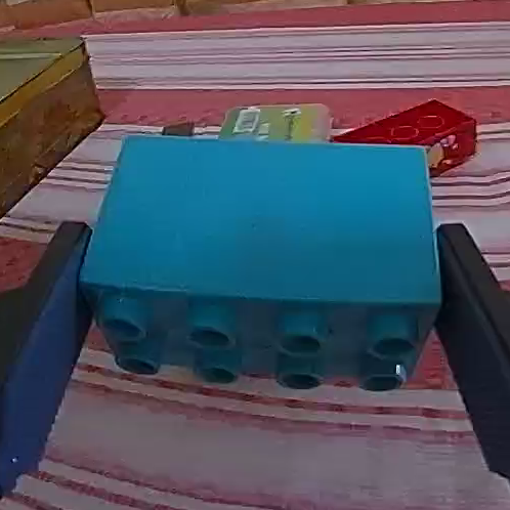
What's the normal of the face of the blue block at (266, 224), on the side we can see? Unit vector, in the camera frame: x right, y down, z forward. [-0.04, -0.58, -0.82]
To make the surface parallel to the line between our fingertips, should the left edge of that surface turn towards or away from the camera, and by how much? turn it 2 degrees towards the camera
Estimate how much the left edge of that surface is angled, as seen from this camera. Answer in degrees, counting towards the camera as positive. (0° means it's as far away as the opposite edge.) -2
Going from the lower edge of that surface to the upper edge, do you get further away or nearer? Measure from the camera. further away
